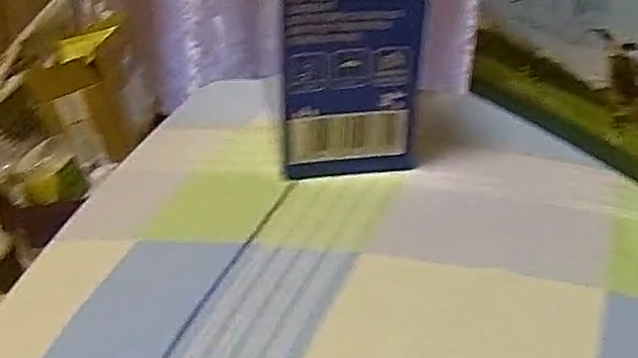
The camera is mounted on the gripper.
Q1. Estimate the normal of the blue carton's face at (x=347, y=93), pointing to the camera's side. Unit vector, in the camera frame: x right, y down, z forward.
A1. [0.13, 0.45, -0.88]

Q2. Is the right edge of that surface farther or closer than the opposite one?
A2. farther

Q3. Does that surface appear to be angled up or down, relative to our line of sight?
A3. down

